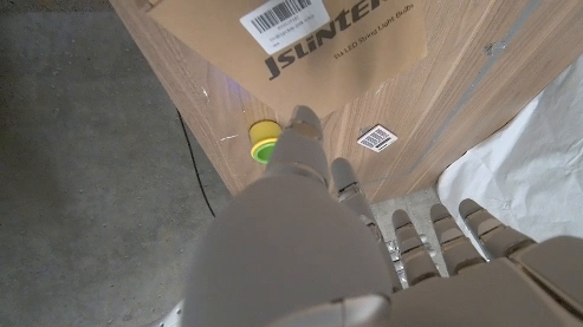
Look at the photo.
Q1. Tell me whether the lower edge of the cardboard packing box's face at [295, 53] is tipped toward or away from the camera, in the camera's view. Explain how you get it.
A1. Normal (right, down, forward): (0.23, 0.88, -0.42)
Result: Away from the camera

